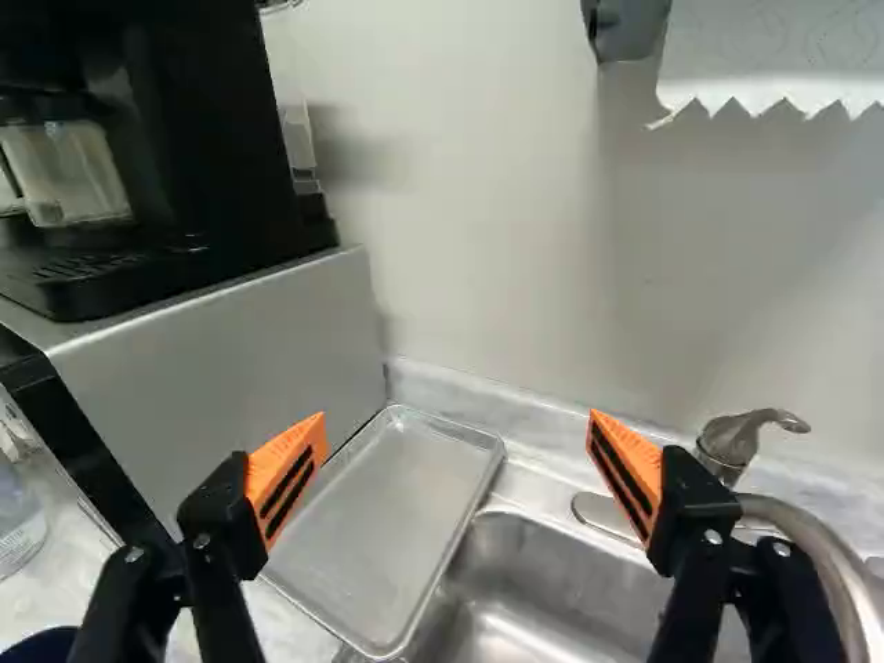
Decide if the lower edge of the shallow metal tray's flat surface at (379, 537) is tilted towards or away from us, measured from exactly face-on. Towards us
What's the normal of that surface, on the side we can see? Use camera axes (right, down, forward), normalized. (-0.02, -0.90, -0.43)
